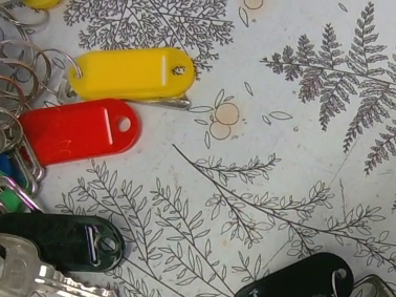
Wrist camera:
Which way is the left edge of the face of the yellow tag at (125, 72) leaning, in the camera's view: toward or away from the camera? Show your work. Normal (right, down, forward): (-0.23, -0.44, -0.87)
Result: Away
